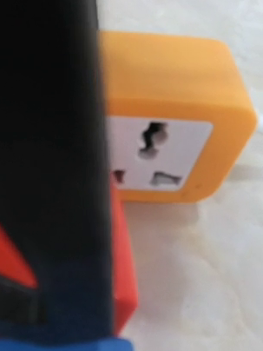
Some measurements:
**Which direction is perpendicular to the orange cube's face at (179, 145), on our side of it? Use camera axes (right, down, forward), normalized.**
[0.12, 0.82, -0.57]

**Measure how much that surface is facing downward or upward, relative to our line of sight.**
down by 52 degrees

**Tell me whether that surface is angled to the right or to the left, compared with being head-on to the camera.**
right

